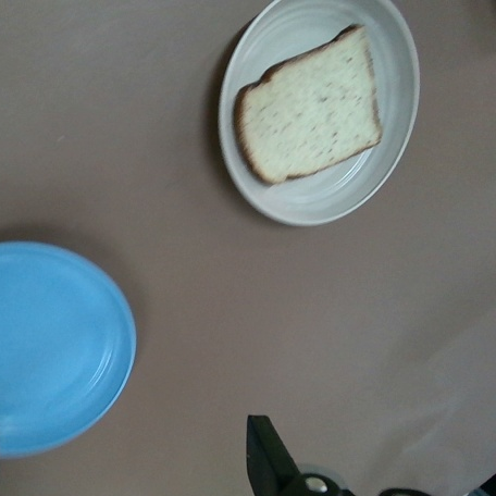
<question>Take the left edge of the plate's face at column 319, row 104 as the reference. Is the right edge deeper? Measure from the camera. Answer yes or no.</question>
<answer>Yes.</answer>
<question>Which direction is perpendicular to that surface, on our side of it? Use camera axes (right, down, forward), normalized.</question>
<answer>x=0.47, y=0.23, z=-0.85</answer>
